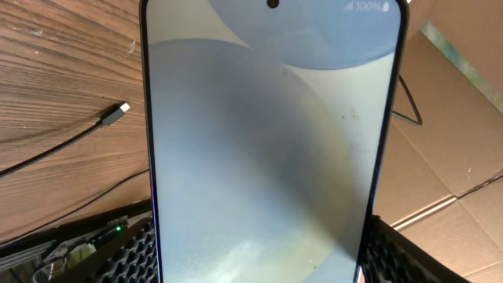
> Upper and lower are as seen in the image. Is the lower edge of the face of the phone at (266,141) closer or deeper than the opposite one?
deeper
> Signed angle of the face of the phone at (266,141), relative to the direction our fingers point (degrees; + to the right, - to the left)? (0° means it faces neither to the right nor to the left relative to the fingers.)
-2
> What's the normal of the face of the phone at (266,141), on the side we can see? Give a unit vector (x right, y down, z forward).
[-0.04, 0.29, -0.96]
